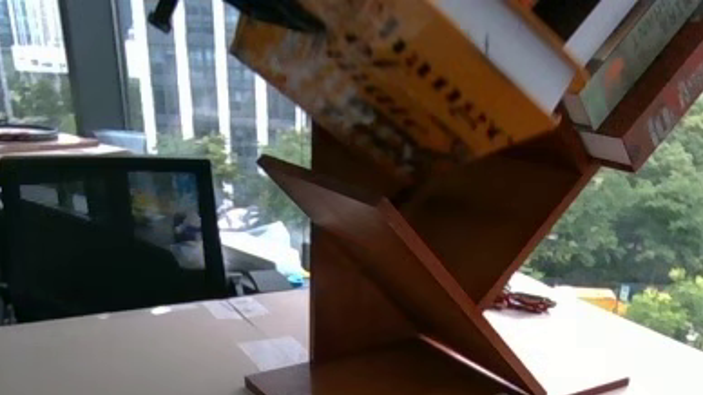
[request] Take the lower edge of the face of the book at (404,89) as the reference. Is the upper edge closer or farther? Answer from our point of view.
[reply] Closer
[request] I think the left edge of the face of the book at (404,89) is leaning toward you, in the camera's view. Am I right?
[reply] Nope
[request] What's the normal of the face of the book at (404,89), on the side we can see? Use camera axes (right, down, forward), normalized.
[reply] x=-0.43, y=0.85, z=-0.30
